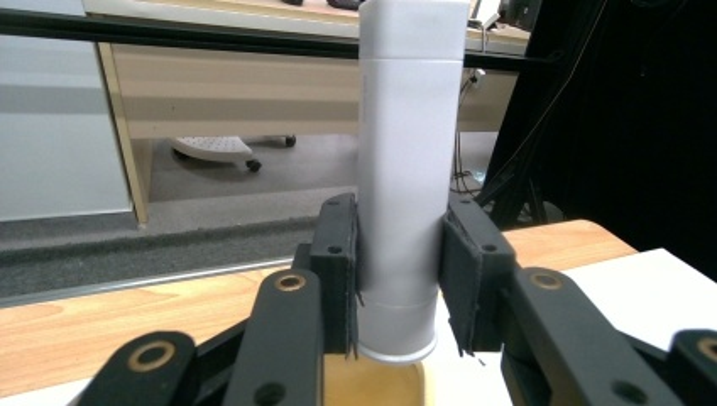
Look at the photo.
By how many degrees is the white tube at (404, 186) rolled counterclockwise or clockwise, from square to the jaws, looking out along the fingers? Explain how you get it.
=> Ends: upper (412, 0); lower (396, 363)
Axis, lower to upper (right, down, forward): [0.01, -0.95, -0.30]
Fingers: [0.00, -0.30, 0.95]
Result: 0 degrees
